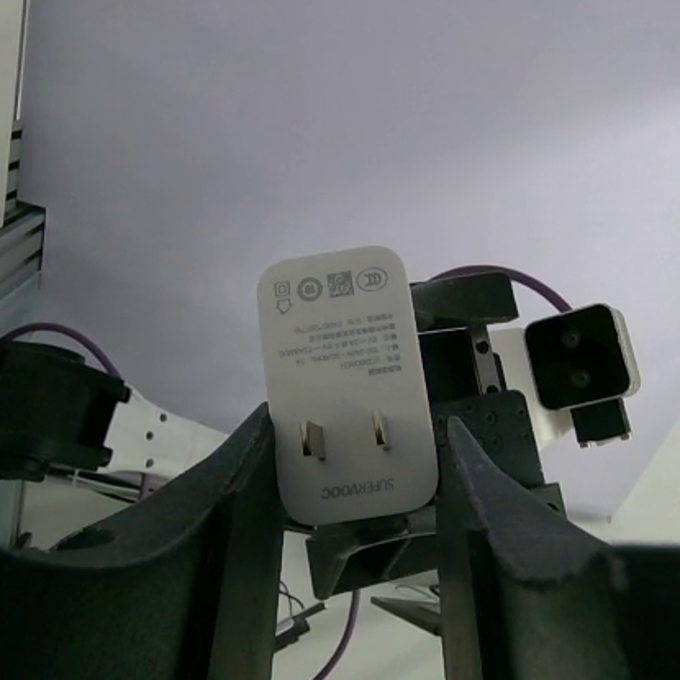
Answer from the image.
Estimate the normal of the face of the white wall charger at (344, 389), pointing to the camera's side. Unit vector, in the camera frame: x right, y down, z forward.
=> x=-0.09, y=-0.18, z=-0.98
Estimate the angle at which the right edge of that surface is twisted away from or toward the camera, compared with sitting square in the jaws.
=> 0 deg
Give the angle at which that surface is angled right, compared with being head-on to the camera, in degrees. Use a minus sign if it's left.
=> -5
